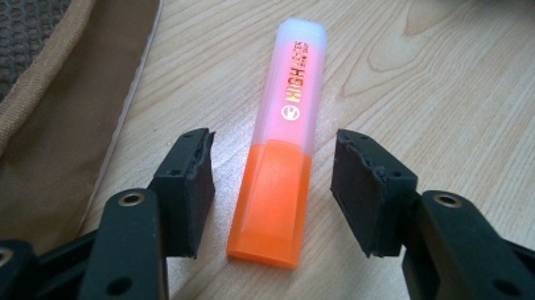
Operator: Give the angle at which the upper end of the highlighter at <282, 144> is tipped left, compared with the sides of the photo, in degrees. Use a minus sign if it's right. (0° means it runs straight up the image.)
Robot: -11
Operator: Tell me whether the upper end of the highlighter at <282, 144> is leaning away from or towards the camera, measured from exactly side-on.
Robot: away from the camera
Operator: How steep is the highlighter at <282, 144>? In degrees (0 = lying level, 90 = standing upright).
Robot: 0 degrees
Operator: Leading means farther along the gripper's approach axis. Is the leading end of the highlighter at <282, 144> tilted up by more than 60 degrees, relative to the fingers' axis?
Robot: no
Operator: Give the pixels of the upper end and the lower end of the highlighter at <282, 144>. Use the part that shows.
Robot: <306, 20> and <259, 261>
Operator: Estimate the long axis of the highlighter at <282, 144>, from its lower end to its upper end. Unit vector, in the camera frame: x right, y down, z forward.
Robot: [0.19, -0.83, 0.52]
